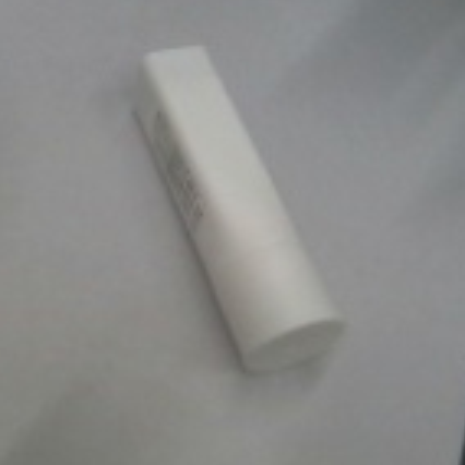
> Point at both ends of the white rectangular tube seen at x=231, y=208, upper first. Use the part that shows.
x=157, y=50 and x=301, y=360
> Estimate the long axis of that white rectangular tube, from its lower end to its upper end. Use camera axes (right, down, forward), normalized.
(-0.37, -0.80, 0.48)
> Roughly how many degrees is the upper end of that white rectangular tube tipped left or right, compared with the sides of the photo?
25 degrees left
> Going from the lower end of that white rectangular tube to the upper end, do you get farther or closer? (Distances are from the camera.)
Farther
